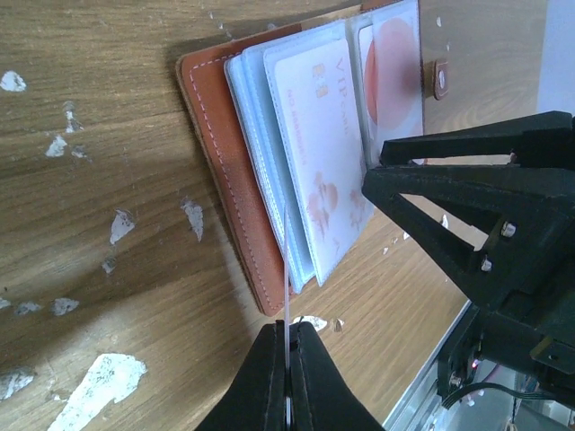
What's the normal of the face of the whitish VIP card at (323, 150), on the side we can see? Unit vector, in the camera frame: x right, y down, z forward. [0.78, 0.11, -0.61]
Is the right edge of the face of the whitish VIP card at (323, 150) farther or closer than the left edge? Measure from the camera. farther
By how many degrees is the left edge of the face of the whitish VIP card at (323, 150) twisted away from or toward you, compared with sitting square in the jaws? 51 deg toward
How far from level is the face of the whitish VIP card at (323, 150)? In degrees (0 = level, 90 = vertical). 5 deg
